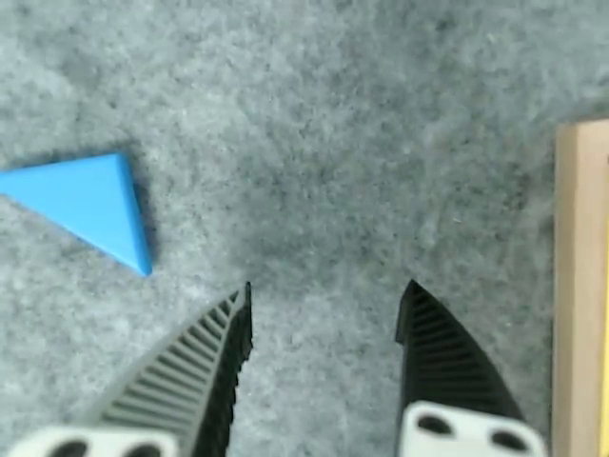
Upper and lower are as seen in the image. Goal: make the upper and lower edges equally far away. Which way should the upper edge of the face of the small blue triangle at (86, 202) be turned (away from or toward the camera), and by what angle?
turn it 9 deg away from the camera
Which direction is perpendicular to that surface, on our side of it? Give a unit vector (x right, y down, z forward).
[0.04, 0.20, -0.98]
